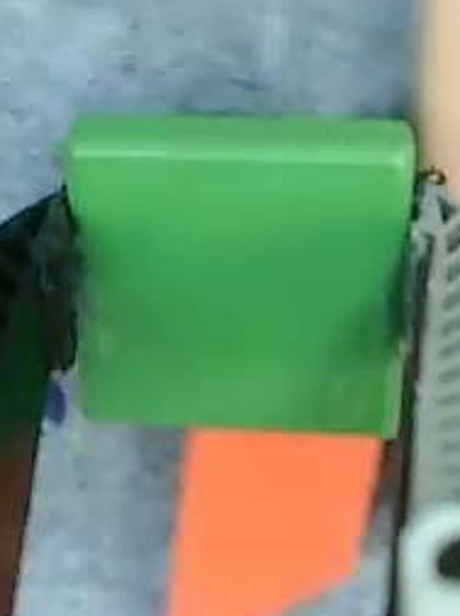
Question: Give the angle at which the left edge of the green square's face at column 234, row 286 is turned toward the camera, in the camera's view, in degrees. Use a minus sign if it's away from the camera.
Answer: -5

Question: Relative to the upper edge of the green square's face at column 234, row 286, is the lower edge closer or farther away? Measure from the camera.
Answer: farther away

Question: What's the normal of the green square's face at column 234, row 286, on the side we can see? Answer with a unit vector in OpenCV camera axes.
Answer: x=-0.08, y=0.63, z=-0.77

